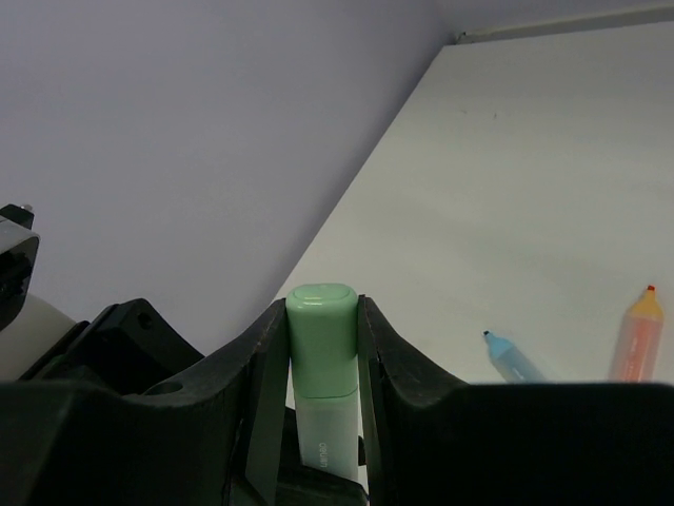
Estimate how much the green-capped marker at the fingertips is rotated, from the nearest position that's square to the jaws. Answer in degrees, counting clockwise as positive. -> 0
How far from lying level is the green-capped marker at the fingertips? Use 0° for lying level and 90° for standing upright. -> 47°.
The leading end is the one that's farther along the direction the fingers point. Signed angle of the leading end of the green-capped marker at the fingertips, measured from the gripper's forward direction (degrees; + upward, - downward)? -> 68
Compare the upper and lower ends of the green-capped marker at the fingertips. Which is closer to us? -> Upper.
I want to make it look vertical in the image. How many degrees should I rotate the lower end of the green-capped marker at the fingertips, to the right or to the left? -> Turn it left by 2°.
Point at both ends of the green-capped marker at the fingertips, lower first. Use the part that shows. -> (329,481) and (321,284)
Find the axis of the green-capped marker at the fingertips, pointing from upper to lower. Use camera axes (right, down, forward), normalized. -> [0.02, 0.89, 0.46]
